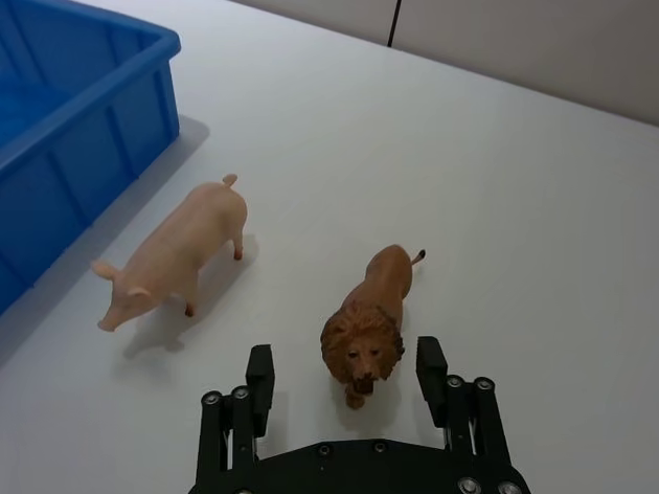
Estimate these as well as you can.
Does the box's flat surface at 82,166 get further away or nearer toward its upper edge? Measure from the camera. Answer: nearer
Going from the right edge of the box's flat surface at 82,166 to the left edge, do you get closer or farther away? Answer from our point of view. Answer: closer
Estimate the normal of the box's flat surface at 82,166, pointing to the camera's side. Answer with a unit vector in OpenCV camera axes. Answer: x=0.94, y=0.34, z=-0.04
